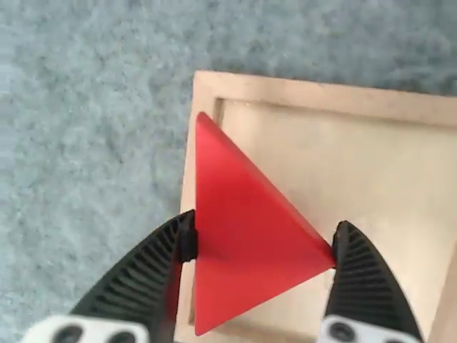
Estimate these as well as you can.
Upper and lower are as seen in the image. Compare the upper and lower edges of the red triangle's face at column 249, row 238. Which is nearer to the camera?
Upper.
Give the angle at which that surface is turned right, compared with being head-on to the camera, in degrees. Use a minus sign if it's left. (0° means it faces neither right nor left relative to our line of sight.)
-9
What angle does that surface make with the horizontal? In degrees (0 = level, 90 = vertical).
13°.
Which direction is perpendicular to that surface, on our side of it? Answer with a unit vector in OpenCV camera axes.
[-0.19, 0.37, -0.91]
